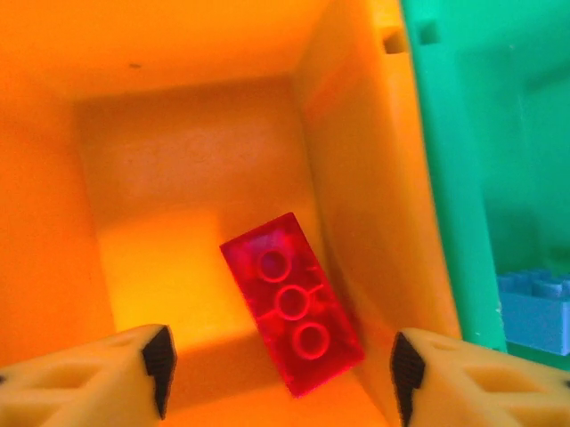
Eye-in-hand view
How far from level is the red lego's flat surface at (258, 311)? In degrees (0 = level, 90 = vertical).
1 degree
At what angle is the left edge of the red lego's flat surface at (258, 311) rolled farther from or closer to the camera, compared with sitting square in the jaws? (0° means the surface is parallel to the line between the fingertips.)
closer to the camera by 11 degrees
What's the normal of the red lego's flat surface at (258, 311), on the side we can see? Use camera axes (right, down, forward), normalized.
[0.20, -0.02, -0.98]
